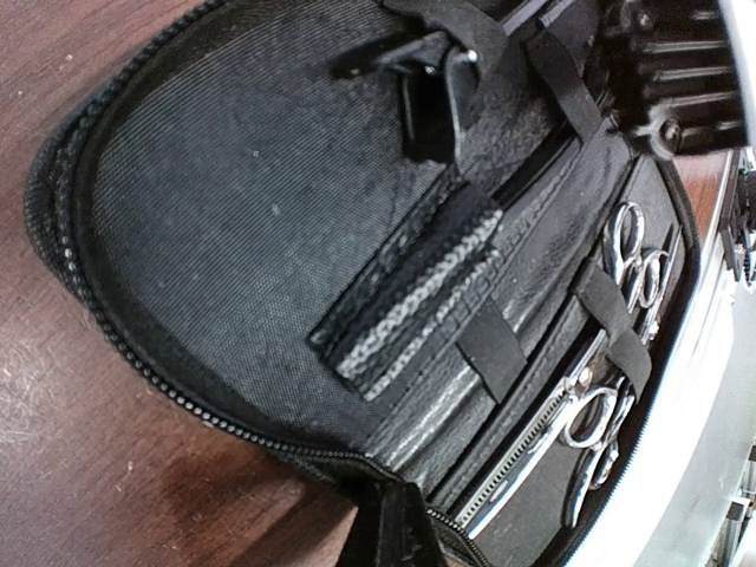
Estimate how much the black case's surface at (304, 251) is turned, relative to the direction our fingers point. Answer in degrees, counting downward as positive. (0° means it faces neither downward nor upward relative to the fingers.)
-17
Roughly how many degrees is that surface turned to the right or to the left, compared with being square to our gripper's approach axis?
28° right
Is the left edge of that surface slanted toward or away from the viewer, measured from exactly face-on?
toward
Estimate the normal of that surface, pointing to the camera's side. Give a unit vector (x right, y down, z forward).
[0.43, 0.09, -0.90]
